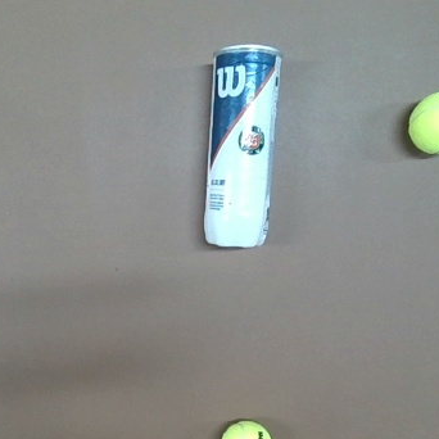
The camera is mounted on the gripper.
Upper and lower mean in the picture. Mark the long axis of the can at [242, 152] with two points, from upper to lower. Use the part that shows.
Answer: [252, 45] and [233, 247]
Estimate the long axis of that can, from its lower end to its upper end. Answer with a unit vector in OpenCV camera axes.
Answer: x=0.08, y=-1.00, z=-0.04
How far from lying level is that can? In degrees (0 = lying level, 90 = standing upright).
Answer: 0 degrees
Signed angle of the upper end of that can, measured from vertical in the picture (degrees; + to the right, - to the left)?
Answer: 5
